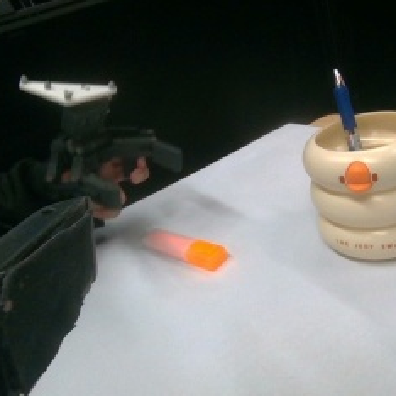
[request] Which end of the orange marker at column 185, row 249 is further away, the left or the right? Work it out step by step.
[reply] Ends: left column 145, row 235; right column 225, row 262
Axis, right to left (right, down, forward): [-0.68, -0.13, 0.72]
Result: left
